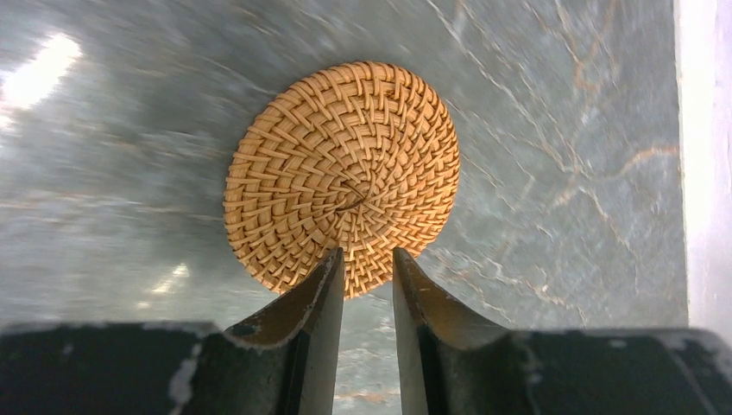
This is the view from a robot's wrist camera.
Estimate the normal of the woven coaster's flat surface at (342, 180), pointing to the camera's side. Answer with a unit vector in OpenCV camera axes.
(0.44, 0.35, -0.83)
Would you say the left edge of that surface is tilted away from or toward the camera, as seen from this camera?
Toward
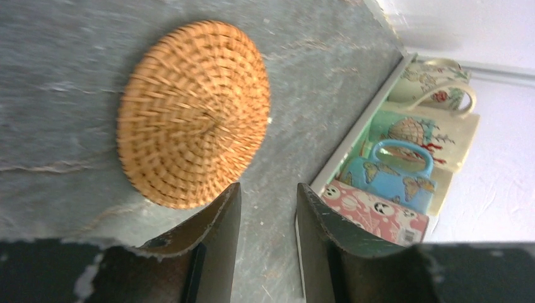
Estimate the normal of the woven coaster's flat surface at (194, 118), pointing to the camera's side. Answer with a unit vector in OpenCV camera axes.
(0.79, 0.31, -0.52)
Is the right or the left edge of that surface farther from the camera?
The right edge
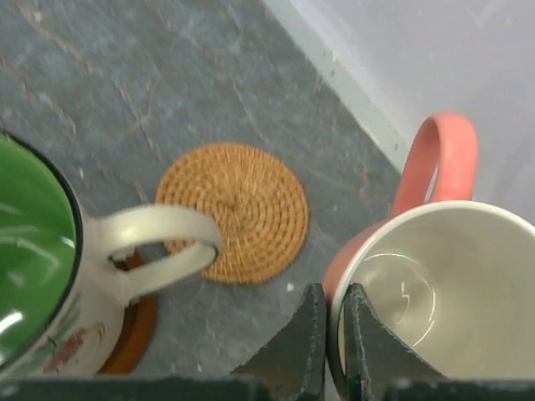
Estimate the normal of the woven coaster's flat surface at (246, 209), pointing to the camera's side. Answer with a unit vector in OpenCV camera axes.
(0.13, -0.40, -0.91)
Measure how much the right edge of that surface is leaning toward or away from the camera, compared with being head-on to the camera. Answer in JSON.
{"direction": "away", "degrees": 6}
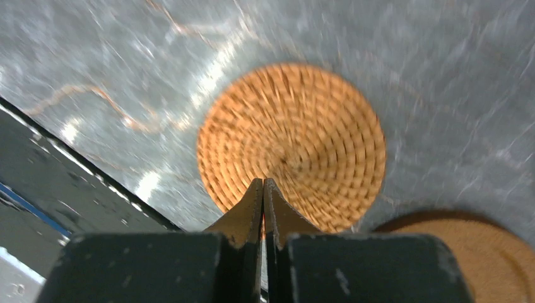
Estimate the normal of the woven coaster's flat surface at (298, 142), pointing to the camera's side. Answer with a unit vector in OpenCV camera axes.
(-0.16, 0.29, -0.94)
